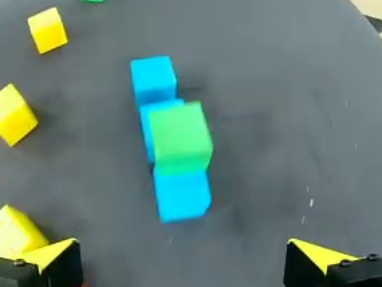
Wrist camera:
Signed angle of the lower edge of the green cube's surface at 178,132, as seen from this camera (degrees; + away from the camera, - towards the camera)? -27
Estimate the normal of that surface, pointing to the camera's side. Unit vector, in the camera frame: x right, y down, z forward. [0.02, -0.42, -0.91]
